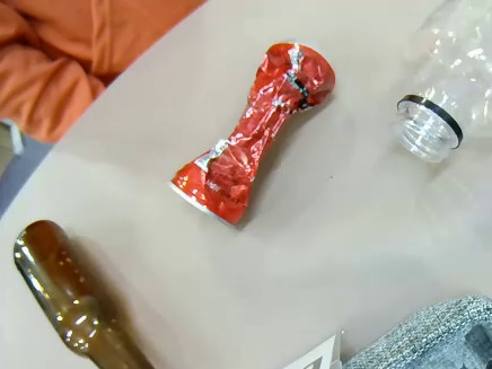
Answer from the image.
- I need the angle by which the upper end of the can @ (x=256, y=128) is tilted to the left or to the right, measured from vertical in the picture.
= right by 35 deg
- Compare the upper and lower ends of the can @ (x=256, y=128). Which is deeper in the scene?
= upper
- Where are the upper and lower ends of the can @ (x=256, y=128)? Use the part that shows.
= (x=314, y=49) and (x=202, y=211)
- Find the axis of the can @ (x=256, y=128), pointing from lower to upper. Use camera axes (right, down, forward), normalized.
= [0.53, -0.84, 0.10]
